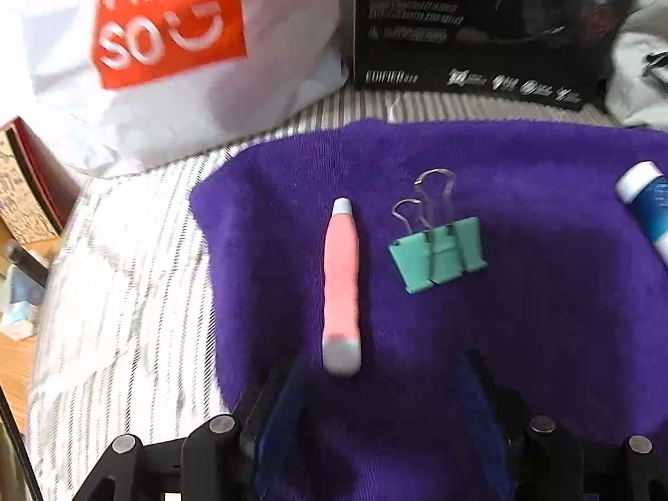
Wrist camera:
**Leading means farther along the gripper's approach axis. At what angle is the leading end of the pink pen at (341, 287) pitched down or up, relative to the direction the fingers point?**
47 deg up

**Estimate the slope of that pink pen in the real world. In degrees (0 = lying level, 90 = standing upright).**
2 deg

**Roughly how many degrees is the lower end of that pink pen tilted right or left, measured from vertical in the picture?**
1 deg left

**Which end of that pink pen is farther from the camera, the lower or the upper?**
Upper

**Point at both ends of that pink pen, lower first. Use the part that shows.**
(341, 375) and (343, 198)

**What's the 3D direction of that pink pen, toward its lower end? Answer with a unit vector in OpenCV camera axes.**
[-0.03, 0.86, -0.50]

